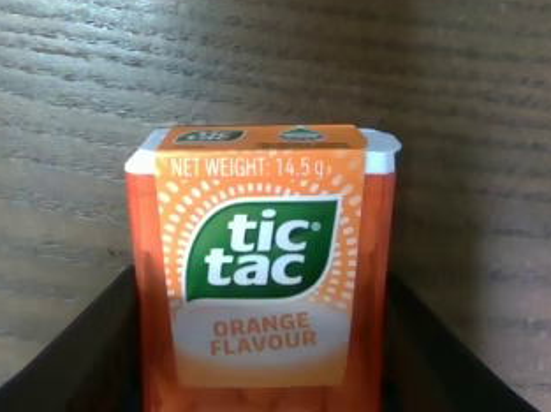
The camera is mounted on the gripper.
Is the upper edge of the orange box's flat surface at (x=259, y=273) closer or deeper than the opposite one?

Closer

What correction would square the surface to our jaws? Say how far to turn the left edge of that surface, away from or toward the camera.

Turn it 4 deg away from the camera

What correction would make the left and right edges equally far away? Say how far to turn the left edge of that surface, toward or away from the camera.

Turn it 1 deg away from the camera

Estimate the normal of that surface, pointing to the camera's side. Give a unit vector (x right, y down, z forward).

x=0.04, y=0.33, z=-0.94

